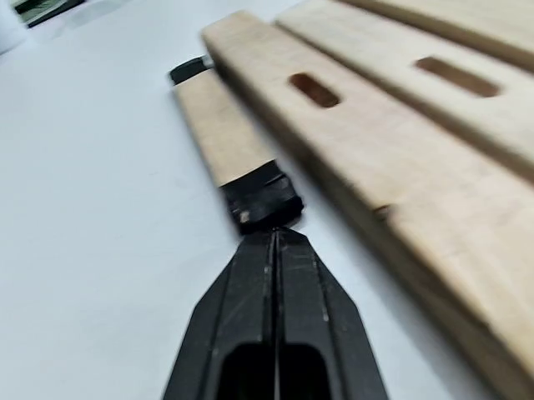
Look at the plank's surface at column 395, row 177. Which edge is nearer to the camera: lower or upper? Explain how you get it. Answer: Normal (right, down, forward): (-0.22, -0.58, -0.79)
Result: the lower edge
